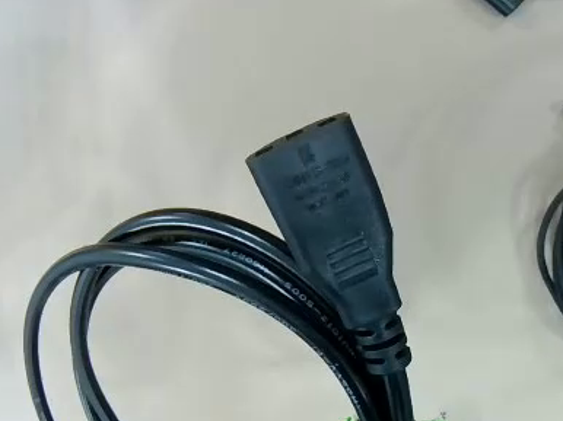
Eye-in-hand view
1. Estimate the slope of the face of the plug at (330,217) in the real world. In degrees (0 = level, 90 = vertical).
15°.
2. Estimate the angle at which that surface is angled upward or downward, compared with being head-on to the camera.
Down by 15°.
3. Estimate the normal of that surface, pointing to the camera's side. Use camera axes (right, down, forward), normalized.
(-0.10, 0.25, -0.96)
